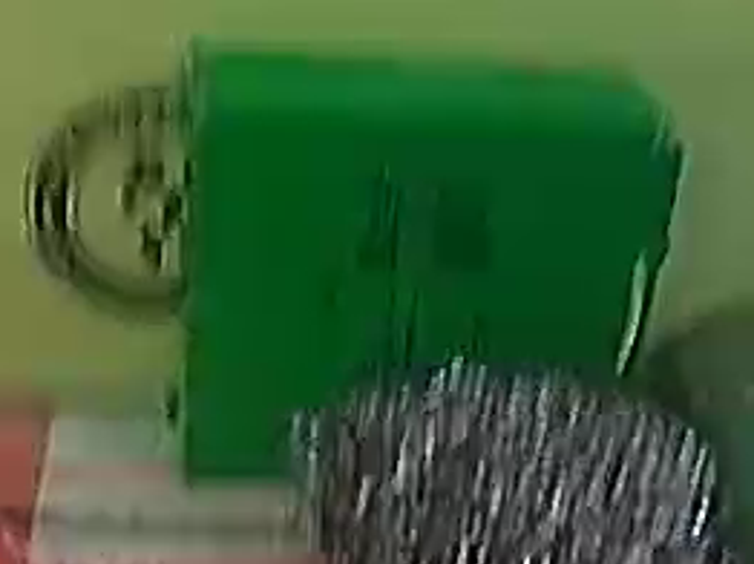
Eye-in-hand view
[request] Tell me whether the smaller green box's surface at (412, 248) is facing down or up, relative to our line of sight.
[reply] down
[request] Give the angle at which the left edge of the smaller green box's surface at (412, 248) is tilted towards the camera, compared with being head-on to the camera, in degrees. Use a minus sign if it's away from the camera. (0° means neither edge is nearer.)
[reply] 6
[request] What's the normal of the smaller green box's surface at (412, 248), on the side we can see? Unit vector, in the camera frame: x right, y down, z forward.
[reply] (0.08, 0.47, -0.88)
